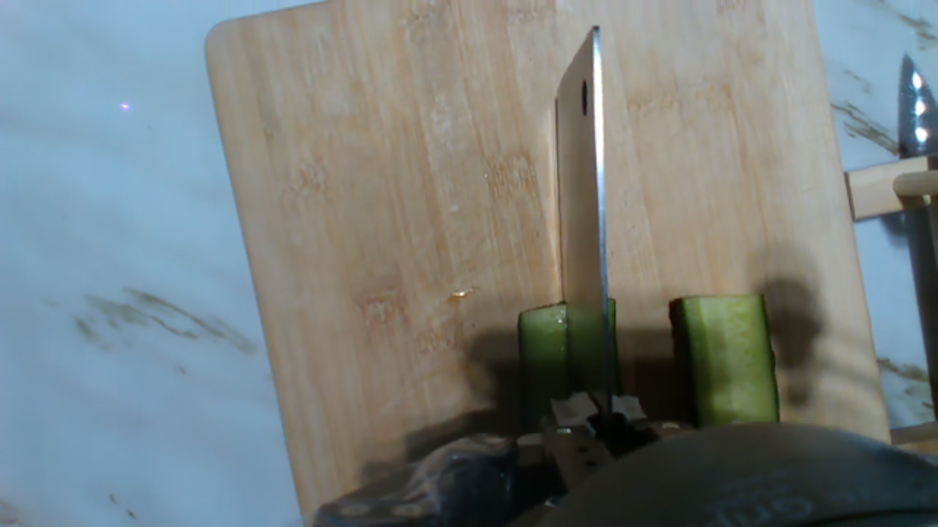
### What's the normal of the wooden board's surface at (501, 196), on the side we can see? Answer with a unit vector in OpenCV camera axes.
[-0.01, 0.03, -1.00]

